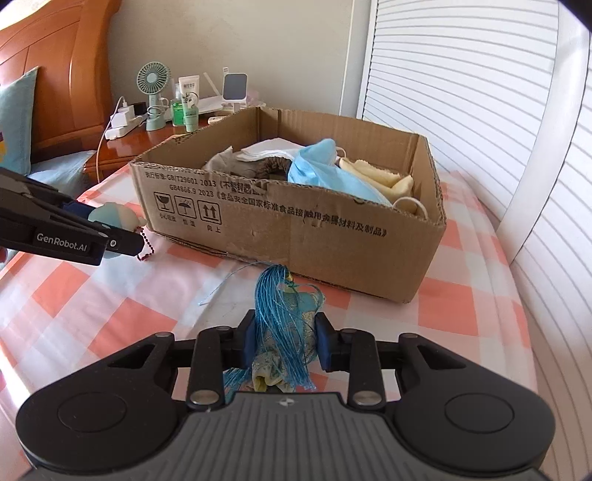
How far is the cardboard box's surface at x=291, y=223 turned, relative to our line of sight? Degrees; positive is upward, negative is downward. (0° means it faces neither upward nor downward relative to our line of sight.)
-35
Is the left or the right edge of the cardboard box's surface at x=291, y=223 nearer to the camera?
right
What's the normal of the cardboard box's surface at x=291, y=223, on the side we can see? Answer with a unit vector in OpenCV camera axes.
[-0.32, 0.58, -0.74]
